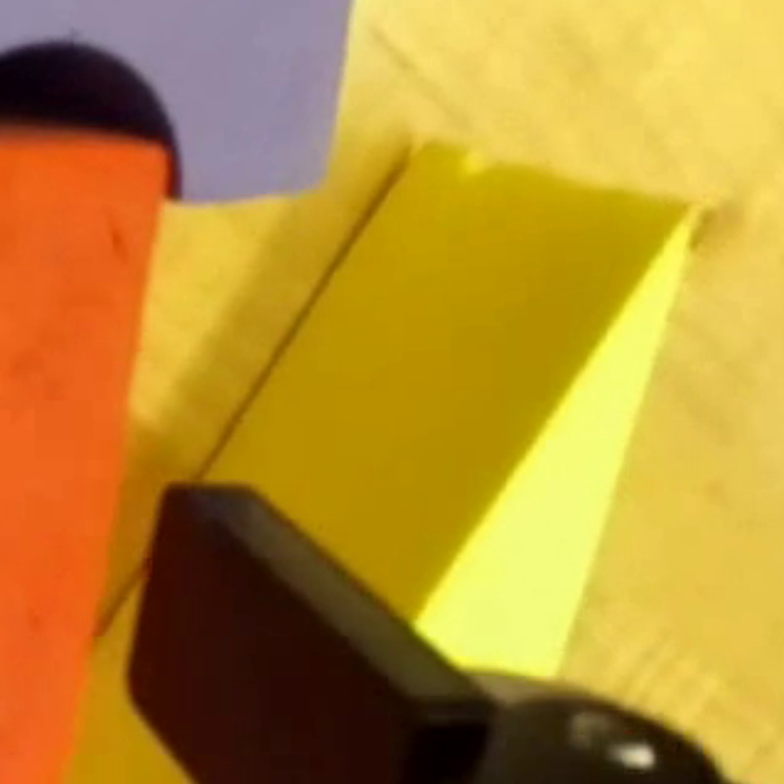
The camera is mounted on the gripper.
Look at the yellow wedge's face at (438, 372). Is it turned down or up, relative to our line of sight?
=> Up
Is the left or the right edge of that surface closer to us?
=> Right
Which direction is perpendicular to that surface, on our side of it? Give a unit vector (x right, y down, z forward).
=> [-0.54, -0.49, -0.68]
